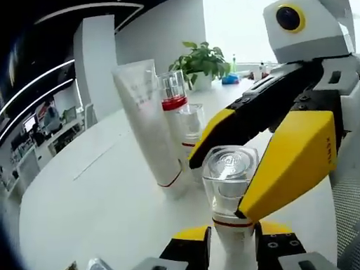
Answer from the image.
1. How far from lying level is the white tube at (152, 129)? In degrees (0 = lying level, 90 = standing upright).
87 deg
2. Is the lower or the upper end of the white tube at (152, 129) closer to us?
the upper end
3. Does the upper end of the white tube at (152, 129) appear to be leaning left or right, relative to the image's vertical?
left
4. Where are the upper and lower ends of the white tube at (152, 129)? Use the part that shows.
(135, 60) and (179, 196)
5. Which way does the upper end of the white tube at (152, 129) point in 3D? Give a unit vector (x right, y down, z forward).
x=-0.26, y=-0.89, z=-0.36
